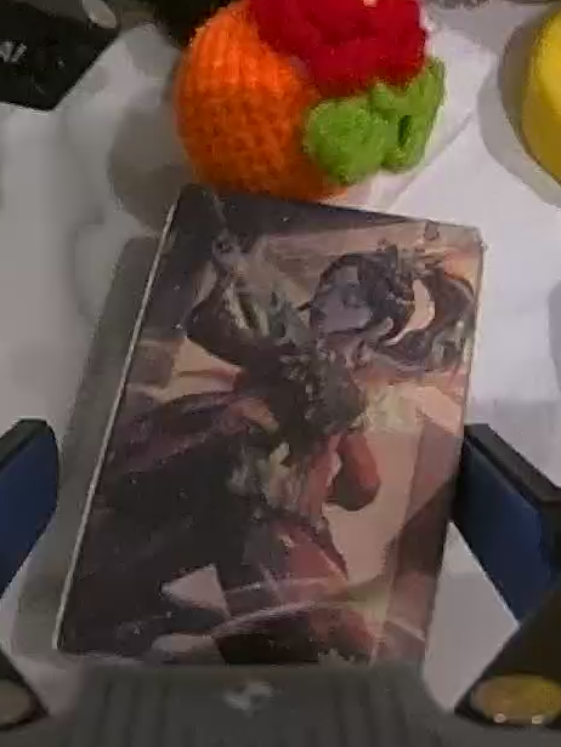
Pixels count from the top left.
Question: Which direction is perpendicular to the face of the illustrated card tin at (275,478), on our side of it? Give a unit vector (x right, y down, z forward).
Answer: x=-0.04, y=-0.37, z=-0.93

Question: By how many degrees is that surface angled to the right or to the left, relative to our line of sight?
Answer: 2 deg left

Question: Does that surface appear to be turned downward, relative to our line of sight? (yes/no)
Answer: No

